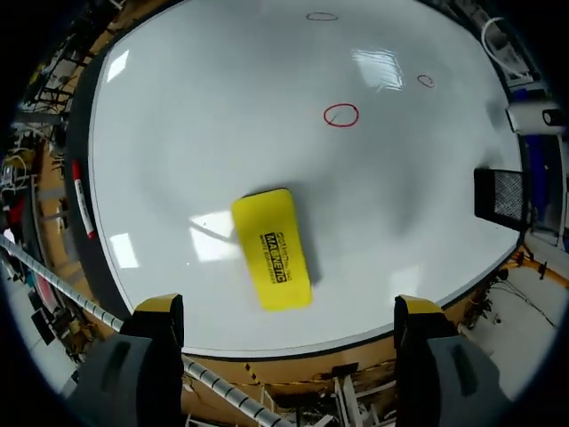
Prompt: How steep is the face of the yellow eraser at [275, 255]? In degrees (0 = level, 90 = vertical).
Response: 2°.

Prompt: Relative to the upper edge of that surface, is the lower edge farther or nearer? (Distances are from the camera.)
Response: Farther.

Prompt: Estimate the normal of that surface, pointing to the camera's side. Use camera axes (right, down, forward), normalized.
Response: (-0.04, 0.15, -0.99)

